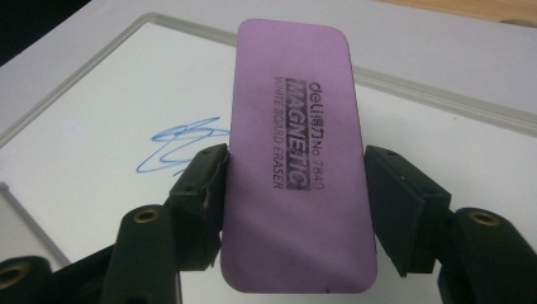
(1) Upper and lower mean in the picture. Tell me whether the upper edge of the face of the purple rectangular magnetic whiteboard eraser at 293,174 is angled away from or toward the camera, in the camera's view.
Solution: Away.
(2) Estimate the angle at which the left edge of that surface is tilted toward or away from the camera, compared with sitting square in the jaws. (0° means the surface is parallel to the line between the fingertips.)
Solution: Toward by 2°.
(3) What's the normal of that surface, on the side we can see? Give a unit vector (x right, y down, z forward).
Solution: (0.05, -0.36, -0.93)
